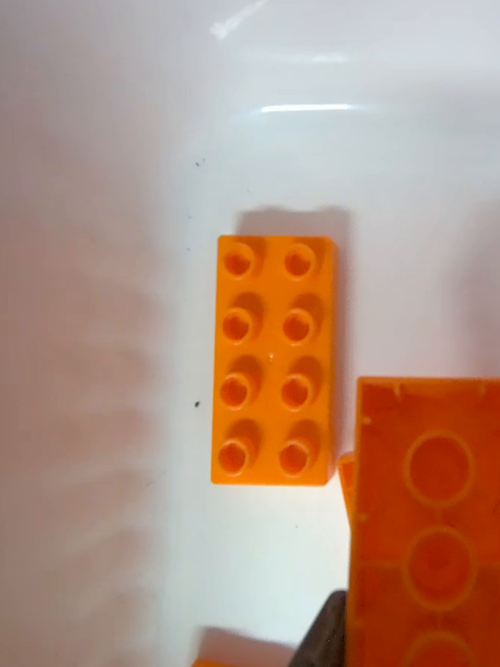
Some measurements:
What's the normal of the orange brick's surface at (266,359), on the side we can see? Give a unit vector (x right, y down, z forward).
(-0.32, -0.05, -0.95)
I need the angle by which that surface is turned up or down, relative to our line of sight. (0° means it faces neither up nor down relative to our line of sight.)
0°.
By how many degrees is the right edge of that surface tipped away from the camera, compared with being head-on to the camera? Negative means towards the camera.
-17
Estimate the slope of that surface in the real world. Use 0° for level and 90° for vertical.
2°.
